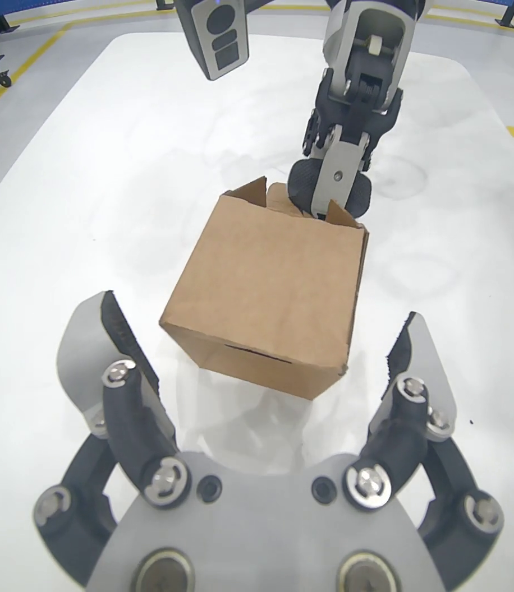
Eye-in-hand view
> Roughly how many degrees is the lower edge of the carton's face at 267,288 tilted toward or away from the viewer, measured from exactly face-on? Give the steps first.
Normal (right, down, forward): [-0.02, -0.46, -0.89]
Result: 29 degrees toward the viewer
